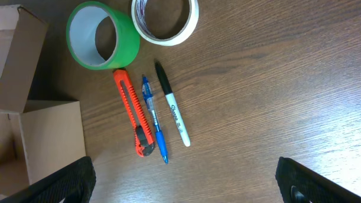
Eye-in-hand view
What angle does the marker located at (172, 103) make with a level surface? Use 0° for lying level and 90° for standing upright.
1 deg
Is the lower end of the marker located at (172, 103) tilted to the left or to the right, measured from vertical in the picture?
right
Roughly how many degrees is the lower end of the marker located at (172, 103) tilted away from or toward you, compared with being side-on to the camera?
4 deg away
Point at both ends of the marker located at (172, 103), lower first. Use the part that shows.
(188, 146) and (155, 60)
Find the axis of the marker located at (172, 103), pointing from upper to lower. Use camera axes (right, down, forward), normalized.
[0.35, 0.93, 0.07]
